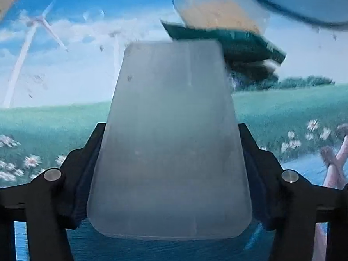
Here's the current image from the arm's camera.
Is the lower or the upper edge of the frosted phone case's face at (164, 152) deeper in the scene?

Upper.

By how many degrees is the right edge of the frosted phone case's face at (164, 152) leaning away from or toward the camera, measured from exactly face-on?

3 degrees toward.

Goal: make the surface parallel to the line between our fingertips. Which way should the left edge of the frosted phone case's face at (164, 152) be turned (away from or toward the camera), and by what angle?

Turn it 2 degrees toward the camera.

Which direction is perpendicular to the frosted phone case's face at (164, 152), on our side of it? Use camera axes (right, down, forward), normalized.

x=-0.02, y=-0.50, z=-0.86

